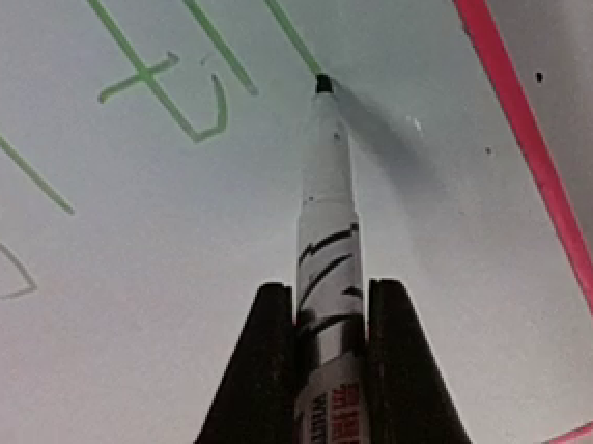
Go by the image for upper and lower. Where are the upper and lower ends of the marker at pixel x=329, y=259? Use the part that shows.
x=326, y=75 and x=332, y=443
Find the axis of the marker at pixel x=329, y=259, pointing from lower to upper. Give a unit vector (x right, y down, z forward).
[0.03, -0.58, 0.82]
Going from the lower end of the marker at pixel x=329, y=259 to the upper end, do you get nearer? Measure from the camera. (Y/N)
N
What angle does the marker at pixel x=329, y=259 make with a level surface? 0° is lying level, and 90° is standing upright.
35°.
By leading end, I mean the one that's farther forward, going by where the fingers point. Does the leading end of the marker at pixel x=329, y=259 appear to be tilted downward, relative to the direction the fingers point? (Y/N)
Y
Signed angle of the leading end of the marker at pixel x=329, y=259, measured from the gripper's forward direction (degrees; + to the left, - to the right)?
1
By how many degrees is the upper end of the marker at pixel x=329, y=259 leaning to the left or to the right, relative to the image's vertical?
To the left by 1°.
